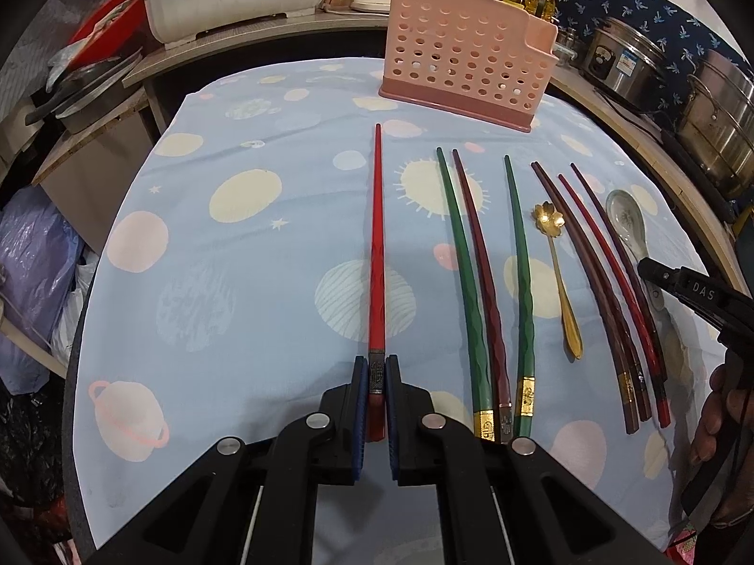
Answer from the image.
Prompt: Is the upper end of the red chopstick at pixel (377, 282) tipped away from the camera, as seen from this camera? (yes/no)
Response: Yes.

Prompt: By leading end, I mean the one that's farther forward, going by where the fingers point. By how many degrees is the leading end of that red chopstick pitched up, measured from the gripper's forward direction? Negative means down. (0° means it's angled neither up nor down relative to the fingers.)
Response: 42

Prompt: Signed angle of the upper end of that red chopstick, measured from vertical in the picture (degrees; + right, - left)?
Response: 0

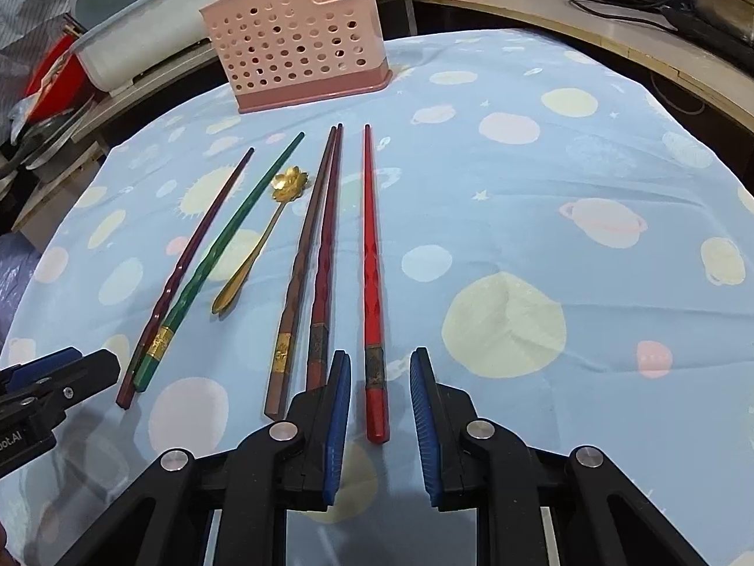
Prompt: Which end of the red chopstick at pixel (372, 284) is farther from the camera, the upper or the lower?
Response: Upper.

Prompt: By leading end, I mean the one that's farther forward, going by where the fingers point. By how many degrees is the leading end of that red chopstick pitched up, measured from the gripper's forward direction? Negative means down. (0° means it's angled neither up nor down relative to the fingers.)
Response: 34

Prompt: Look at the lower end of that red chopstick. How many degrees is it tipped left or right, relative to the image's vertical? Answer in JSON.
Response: {"direction": "right", "degrees": 2}

